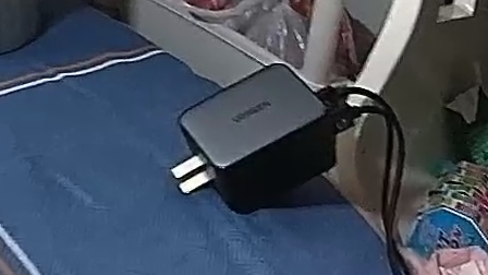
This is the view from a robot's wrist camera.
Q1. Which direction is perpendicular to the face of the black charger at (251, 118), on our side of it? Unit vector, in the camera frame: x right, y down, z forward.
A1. (-0.16, -0.58, -0.80)

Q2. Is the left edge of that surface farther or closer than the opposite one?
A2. farther

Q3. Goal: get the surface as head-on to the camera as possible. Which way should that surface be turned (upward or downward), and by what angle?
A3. turn it 37 deg down

